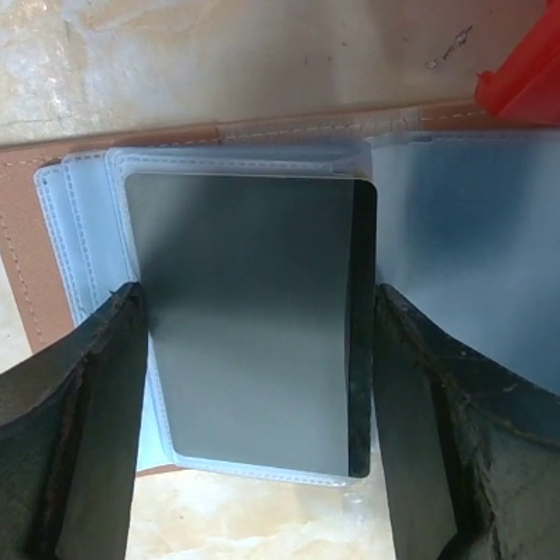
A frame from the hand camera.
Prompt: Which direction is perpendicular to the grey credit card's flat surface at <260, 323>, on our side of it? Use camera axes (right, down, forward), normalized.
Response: x=-0.10, y=0.55, z=-0.83

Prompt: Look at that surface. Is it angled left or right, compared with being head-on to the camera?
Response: Left

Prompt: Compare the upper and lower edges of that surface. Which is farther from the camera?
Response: Lower

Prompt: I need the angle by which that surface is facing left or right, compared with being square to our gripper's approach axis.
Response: Left by 7 degrees

